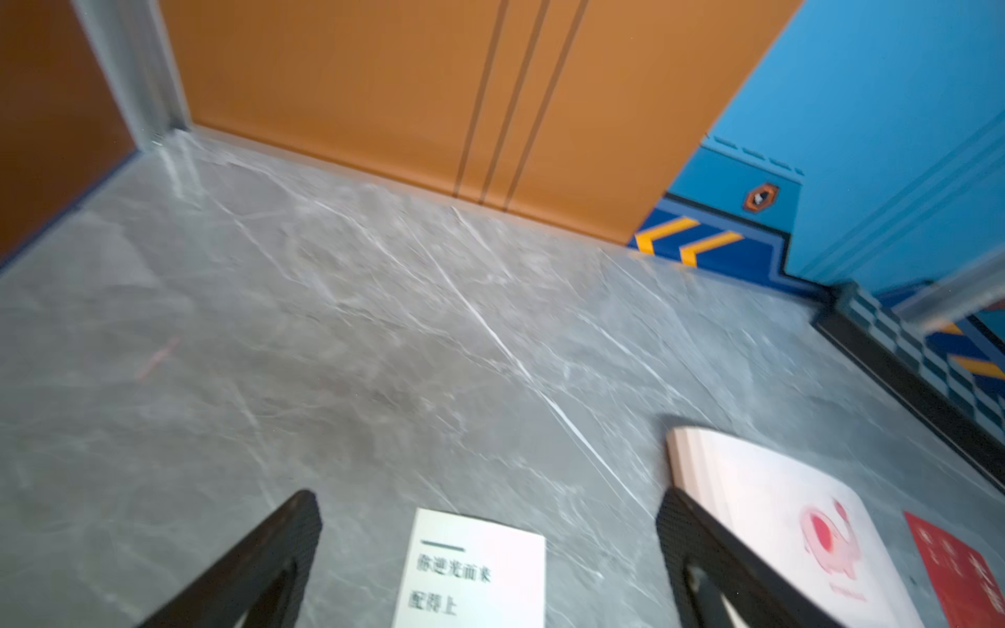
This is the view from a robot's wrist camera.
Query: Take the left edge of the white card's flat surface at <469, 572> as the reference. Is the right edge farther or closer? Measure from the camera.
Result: Farther
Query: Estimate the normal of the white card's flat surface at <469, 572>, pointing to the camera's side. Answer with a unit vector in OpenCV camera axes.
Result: [0.32, -0.60, -0.73]
